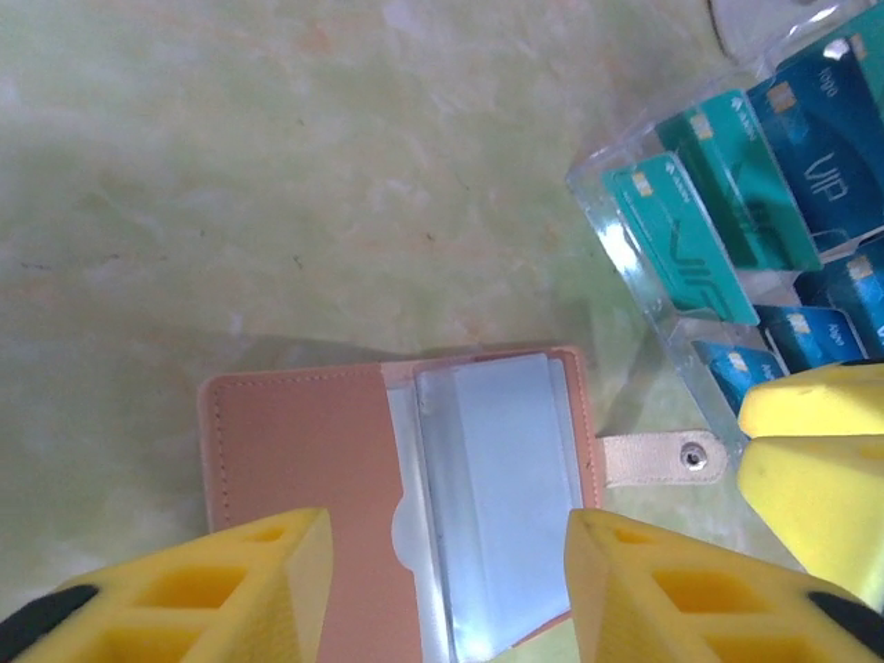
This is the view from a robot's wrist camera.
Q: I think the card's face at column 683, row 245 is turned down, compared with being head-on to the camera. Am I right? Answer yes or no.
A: yes
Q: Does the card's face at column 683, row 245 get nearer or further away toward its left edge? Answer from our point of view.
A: further away
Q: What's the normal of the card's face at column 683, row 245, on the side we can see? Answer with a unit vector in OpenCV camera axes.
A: x=-0.78, y=0.59, z=-0.20
